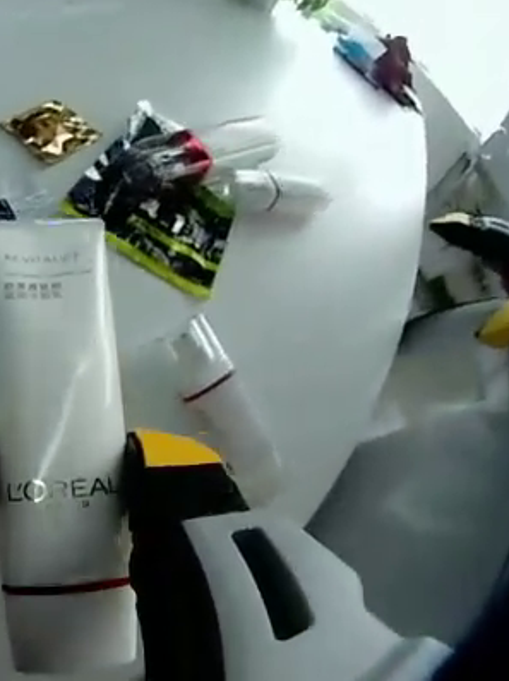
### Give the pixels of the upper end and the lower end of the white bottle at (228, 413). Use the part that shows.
(180, 327) and (271, 499)

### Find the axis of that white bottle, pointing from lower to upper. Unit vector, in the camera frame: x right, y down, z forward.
x=-0.54, y=-0.84, z=-0.04

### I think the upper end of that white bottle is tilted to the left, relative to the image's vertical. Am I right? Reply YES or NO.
YES

